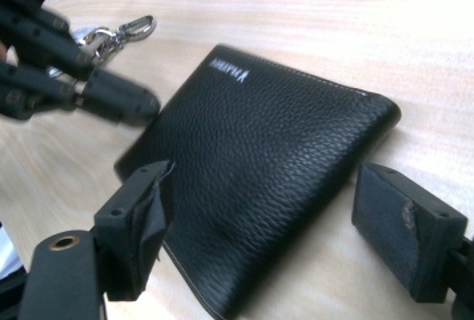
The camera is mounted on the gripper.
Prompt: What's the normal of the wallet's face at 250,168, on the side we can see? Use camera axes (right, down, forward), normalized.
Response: x=-0.46, y=-0.38, z=-0.80

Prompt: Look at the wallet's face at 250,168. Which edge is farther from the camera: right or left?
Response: left

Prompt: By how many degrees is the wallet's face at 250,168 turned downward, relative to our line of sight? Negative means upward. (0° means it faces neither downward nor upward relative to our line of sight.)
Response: -23

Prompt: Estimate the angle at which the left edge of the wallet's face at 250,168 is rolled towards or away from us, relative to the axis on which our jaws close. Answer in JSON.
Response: {"direction": "away", "degrees": 28}

